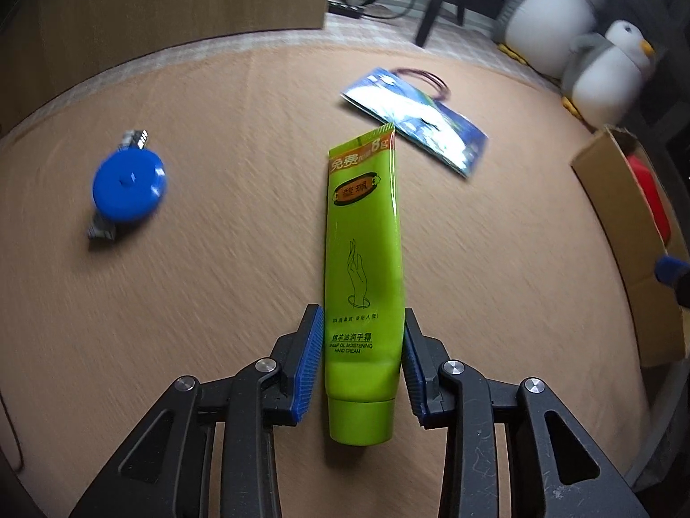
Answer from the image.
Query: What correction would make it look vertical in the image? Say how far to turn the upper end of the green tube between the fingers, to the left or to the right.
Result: 0°
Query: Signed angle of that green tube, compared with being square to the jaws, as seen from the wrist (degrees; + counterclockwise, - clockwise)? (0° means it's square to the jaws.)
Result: 0
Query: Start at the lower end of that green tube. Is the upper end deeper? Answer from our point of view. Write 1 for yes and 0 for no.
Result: 1
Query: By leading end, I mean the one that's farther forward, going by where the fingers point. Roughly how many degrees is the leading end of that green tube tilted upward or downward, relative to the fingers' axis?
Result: Upward by 53°
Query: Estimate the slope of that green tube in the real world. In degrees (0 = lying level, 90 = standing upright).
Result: 1°
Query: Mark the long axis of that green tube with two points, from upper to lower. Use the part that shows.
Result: <361, 122> and <360, 446>
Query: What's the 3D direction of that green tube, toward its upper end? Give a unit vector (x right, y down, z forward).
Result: (0.02, -0.95, 0.31)
